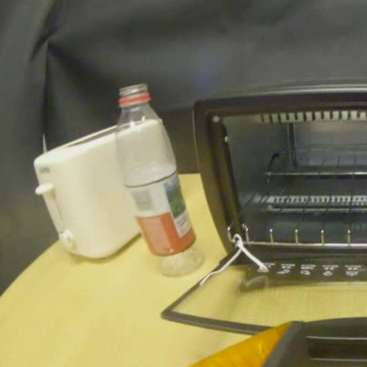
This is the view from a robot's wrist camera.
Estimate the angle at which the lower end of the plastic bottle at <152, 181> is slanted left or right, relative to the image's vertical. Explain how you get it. Ends: lower <185, 274>; upper <137, 84>
Result: right by 14 degrees
